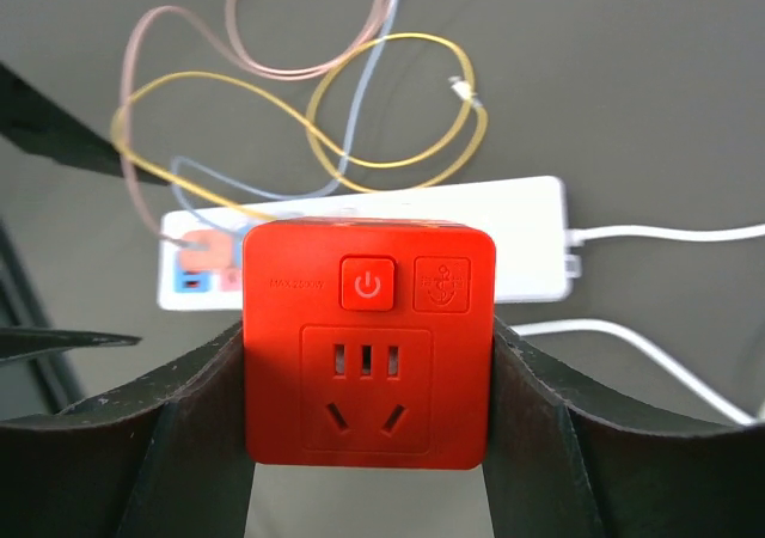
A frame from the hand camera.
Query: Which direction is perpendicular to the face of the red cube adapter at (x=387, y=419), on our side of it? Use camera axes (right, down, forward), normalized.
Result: (0.02, 0.12, -0.99)
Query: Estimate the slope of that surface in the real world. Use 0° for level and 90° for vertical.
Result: 22°
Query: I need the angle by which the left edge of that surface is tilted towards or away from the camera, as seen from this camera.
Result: towards by 2°
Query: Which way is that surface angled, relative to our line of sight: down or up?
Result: down
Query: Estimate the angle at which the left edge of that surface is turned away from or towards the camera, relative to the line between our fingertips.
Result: 0°
